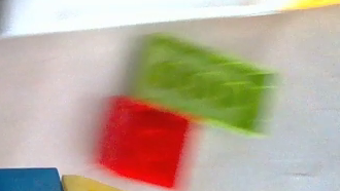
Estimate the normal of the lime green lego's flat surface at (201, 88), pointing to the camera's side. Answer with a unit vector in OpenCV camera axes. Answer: (0.56, 0.04, -0.82)
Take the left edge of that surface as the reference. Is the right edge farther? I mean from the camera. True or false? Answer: true
